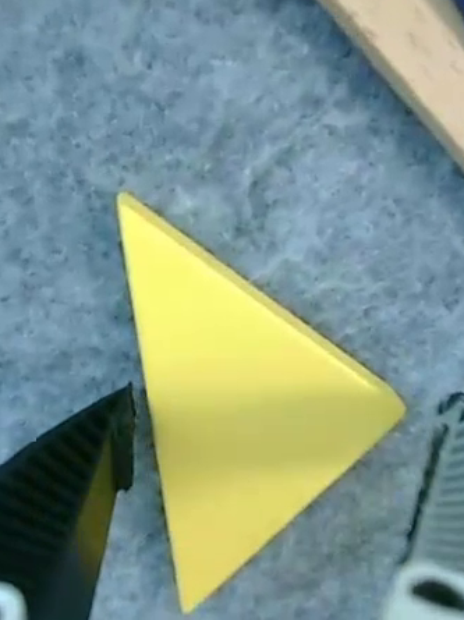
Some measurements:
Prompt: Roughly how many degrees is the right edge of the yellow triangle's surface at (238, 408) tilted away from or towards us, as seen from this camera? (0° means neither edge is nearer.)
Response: 9 degrees away

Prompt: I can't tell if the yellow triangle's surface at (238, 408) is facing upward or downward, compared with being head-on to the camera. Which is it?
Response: down

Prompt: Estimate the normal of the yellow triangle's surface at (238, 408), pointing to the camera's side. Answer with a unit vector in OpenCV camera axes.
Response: (0.12, 0.42, -0.90)

